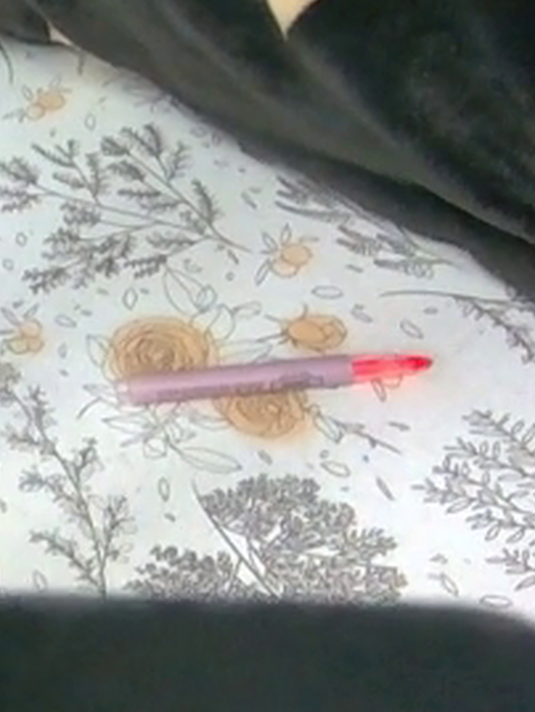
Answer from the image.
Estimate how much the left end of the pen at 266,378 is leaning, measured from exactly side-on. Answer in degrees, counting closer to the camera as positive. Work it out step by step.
Ends: left 120,391; right 431,362
Axis, right to left (right, down, forward): [-0.98, 0.14, -0.14]
Result: 8
